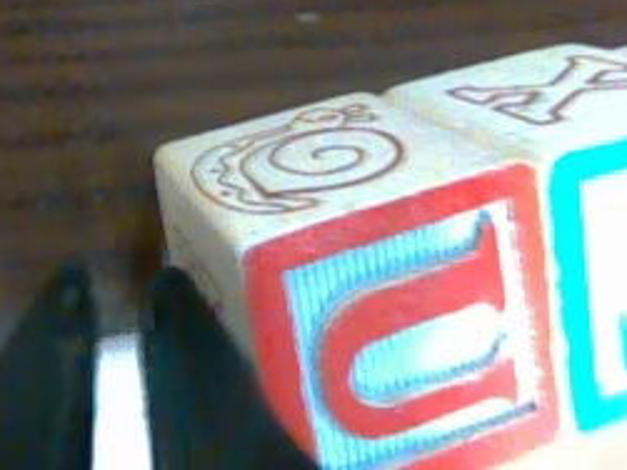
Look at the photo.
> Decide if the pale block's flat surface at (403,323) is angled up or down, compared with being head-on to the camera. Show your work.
Normal (right, down, forward): x=0.35, y=0.32, z=-0.88
Result: Down
